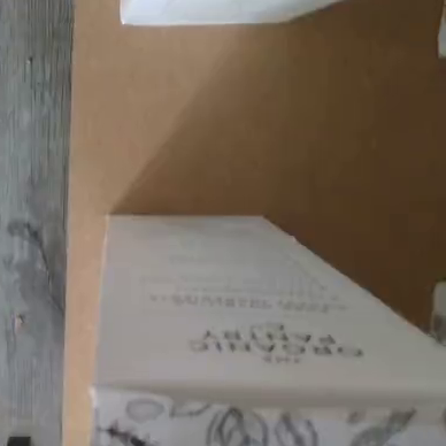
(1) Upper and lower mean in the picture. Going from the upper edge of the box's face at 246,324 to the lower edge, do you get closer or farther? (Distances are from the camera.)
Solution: closer
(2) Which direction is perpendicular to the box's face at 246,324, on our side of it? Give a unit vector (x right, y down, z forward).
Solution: (0.02, -0.99, -0.16)
